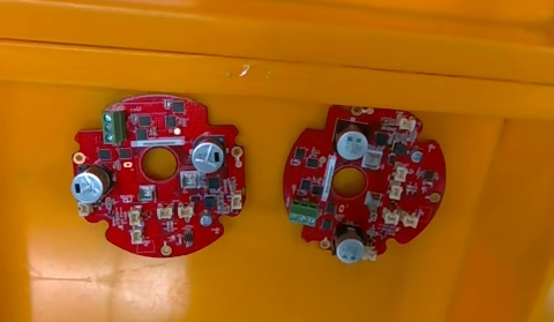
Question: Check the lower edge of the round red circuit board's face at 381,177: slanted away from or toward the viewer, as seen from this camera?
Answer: away from the viewer

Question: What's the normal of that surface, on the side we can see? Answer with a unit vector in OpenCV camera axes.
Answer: x=-0.06, y=0.34, z=-0.94

